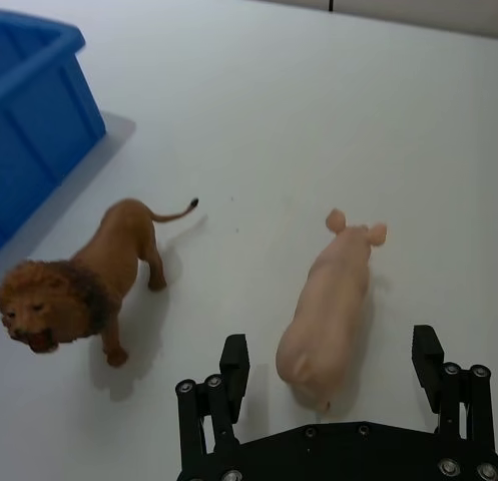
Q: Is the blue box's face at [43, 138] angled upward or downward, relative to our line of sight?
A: down
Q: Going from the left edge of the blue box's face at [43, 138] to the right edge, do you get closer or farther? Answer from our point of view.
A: farther
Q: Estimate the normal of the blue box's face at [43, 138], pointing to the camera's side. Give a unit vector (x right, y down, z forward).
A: [0.95, 0.26, -0.19]
